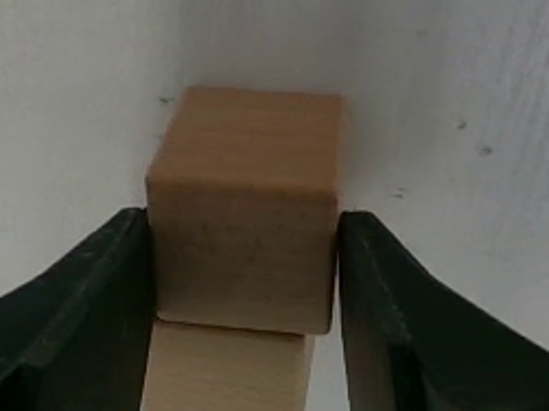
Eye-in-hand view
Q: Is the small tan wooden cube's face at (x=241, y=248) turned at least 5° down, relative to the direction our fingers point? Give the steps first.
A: Normal (right, down, forward): [-0.14, 0.53, -0.84]
Fingers: [0.00, -0.80, 0.60]
Result: no
